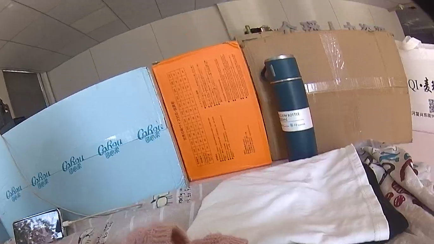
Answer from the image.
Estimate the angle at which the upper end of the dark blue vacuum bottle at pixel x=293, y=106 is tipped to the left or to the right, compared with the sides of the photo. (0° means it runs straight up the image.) To the left by 14 degrees.
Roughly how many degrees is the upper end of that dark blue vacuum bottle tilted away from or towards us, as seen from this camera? Towards us by 5 degrees.
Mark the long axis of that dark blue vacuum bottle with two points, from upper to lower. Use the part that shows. x=277, y=55 and x=303, y=159
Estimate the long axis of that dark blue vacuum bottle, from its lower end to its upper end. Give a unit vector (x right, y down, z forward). (-0.29, -0.95, -0.08)
